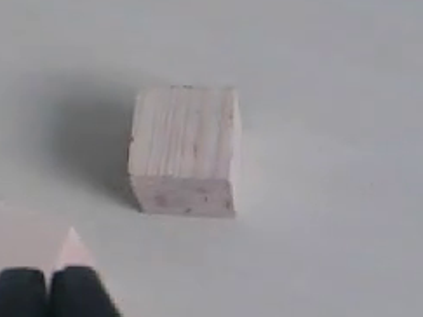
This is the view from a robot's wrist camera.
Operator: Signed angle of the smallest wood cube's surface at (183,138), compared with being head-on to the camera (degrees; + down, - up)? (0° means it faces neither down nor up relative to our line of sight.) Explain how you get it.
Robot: Normal (right, down, forward): (-0.10, -0.44, -0.89)
Result: -27
